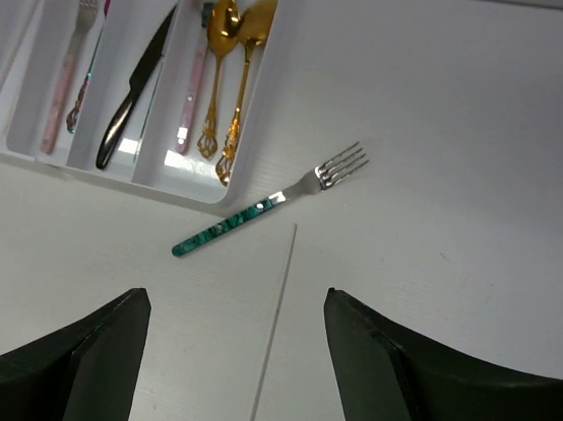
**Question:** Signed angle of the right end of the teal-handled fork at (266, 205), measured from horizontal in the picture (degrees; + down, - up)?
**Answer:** -27

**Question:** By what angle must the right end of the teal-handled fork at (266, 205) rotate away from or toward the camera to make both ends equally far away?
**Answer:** 0°

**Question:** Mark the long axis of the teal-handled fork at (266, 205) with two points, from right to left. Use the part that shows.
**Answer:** (366, 155) and (172, 253)

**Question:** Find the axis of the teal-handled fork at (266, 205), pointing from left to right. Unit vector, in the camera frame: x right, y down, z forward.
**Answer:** (0.90, -0.45, 0.02)

